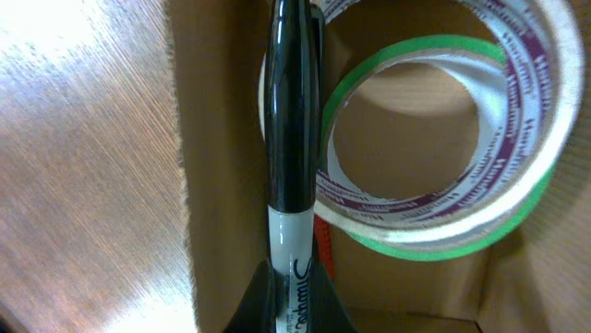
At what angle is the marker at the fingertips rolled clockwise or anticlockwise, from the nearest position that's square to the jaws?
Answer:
1° clockwise
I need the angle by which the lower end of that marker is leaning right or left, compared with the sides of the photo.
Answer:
1° left
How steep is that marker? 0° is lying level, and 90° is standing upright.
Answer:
2°
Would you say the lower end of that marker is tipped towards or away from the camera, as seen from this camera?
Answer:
away from the camera
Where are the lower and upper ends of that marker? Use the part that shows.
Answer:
(289, 332) and (294, 0)
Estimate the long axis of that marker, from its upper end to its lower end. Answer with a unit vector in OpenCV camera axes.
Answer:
(-0.02, 0.97, 0.24)
